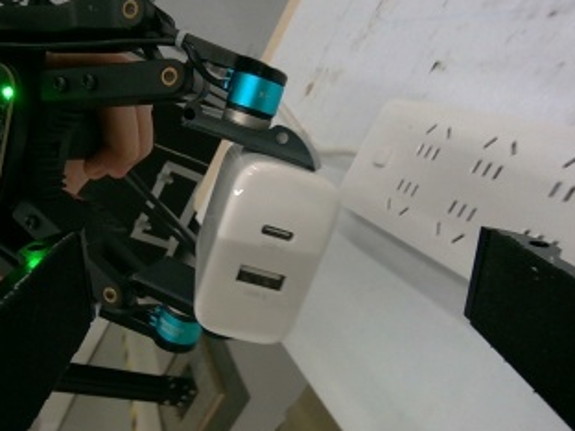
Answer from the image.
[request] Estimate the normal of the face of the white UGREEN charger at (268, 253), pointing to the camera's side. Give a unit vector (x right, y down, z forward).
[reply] x=0.11, y=0.25, z=-0.96
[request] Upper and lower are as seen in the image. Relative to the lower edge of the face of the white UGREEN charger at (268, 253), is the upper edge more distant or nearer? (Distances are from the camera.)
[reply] Nearer
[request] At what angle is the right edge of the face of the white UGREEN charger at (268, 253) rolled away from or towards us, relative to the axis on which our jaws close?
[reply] Towards by 1°
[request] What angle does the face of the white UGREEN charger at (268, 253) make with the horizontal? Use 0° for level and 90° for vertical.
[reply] 68°
